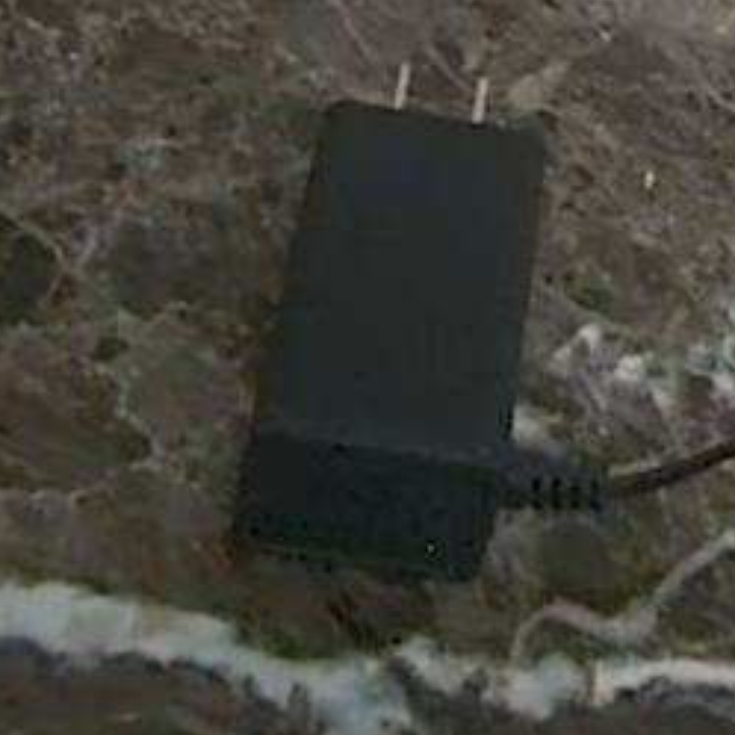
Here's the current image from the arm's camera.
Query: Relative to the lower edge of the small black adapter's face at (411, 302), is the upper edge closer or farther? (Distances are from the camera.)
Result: farther
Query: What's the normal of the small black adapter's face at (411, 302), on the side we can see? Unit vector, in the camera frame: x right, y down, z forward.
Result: x=0.10, y=-0.52, z=-0.85
